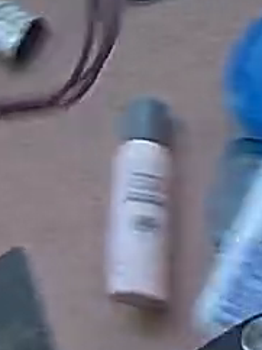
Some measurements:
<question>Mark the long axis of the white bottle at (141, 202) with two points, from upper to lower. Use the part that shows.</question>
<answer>(150, 98) and (136, 307)</answer>
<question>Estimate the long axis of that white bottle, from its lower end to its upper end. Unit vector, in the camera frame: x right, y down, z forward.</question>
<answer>x=0.11, y=-0.91, z=0.40</answer>
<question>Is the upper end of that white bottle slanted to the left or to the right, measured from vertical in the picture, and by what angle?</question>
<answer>4 degrees to the right</answer>
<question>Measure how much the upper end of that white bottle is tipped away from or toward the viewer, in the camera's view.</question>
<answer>23 degrees away from the viewer</answer>
